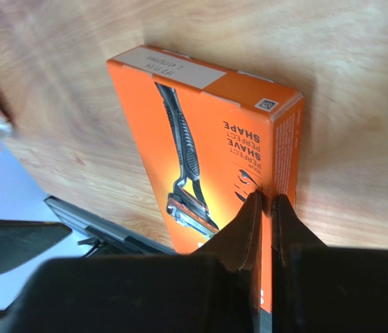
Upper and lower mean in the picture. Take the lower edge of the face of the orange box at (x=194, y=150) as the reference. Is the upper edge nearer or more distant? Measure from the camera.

nearer

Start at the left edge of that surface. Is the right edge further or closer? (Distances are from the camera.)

closer

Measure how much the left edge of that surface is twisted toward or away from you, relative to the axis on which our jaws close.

33 degrees away

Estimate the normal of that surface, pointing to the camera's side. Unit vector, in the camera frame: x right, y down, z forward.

(-0.68, 0.56, -0.47)

